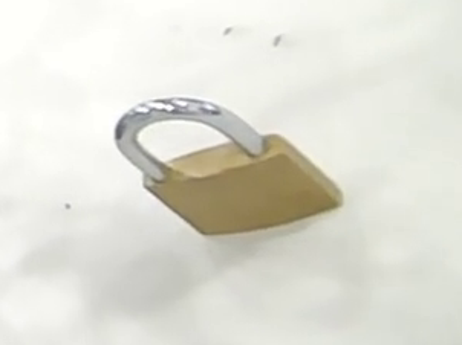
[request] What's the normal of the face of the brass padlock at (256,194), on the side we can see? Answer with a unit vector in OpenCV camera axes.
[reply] (-0.05, 0.73, -0.68)
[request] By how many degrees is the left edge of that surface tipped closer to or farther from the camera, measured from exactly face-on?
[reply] 4 deg farther
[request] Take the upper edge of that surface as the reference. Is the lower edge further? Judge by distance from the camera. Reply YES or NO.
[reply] YES
